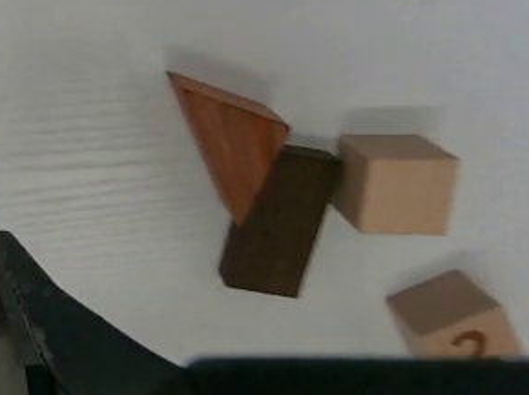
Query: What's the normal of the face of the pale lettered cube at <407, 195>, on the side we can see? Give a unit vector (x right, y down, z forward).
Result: x=0.27, y=0.36, z=-0.89
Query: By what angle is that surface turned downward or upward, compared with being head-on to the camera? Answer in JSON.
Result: {"direction": "down", "degrees": 23}
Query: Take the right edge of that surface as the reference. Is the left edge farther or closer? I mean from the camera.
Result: closer
